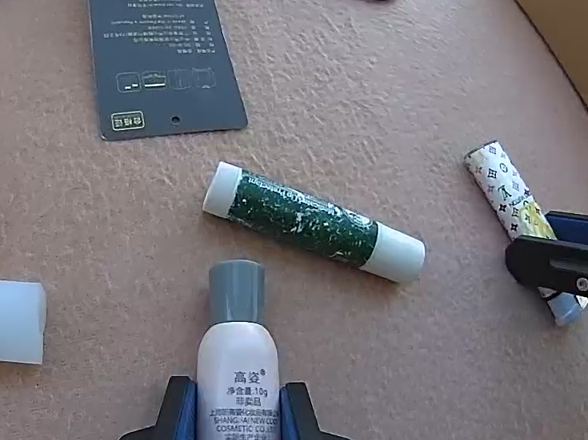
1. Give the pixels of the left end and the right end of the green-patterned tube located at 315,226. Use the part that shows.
208,185 and 422,269
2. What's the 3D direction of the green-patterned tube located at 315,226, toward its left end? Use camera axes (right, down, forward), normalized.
x=-0.91, y=-0.35, z=-0.22
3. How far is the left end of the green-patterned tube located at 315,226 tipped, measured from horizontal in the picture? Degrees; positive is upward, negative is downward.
21
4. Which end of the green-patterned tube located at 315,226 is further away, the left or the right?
The right end
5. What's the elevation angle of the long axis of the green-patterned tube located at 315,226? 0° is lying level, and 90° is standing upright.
0 deg
